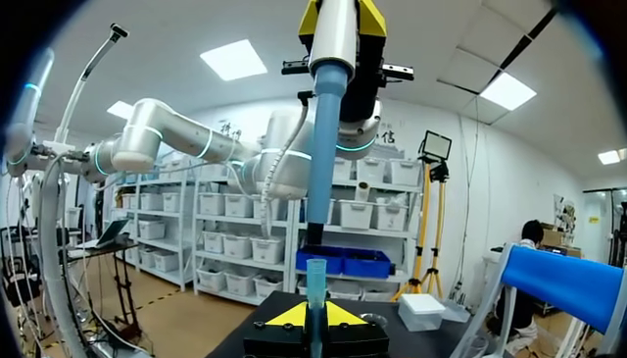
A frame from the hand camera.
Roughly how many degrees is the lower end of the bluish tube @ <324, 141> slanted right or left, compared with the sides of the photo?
left by 6°
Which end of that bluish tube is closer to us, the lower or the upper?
the lower end
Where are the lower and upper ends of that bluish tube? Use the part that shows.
<315, 223> and <333, 61>
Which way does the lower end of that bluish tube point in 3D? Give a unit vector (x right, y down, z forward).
(-0.11, 0.99, -0.13)
